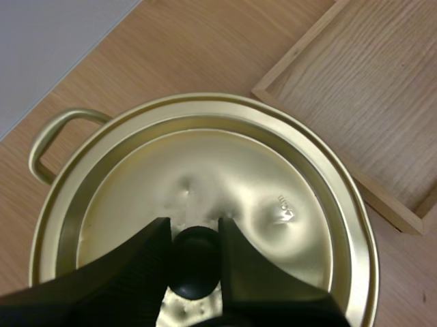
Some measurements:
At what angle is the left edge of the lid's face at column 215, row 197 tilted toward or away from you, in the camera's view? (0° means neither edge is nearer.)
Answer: 4° away
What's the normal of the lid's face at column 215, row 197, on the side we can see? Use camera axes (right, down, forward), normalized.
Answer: (-0.06, -0.08, -0.99)
